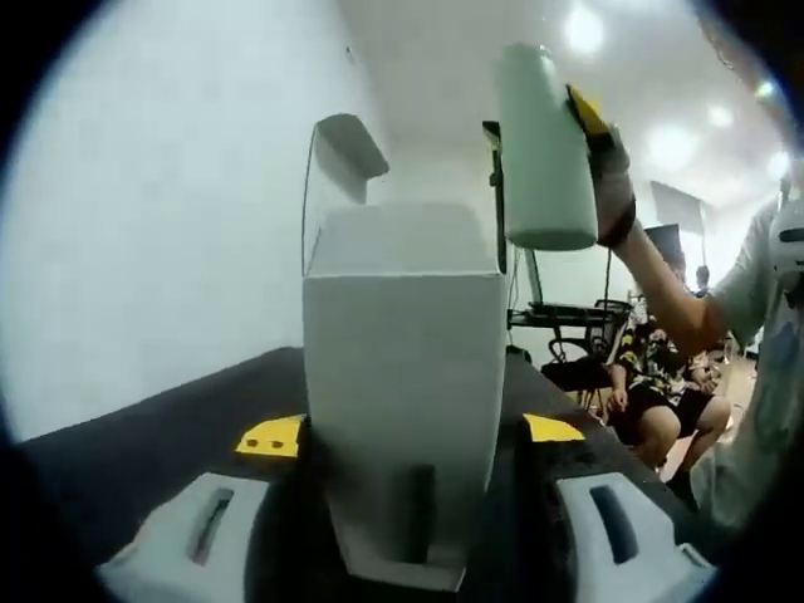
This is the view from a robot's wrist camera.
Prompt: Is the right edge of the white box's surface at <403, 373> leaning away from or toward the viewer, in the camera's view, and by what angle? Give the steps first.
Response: Normal (right, down, forward): (-0.13, 0.02, -0.99)
Result: 8 degrees toward the viewer

